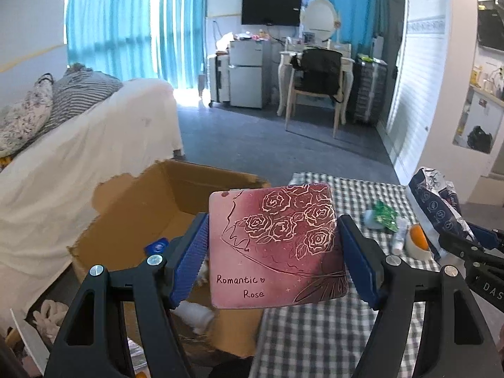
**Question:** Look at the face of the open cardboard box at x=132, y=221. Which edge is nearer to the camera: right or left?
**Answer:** the left edge

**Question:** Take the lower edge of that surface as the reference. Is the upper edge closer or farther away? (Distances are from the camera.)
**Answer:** closer

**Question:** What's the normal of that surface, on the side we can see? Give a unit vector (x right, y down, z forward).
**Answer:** x=0.95, y=0.10, z=-0.31

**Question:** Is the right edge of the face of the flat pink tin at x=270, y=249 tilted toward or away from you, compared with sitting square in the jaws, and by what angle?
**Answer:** toward me by 2 degrees

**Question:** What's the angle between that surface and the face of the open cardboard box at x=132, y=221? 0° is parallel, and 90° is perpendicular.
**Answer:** 82 degrees

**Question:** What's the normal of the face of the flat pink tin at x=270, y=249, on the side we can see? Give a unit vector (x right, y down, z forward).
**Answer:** x=-0.11, y=-0.39, z=-0.91

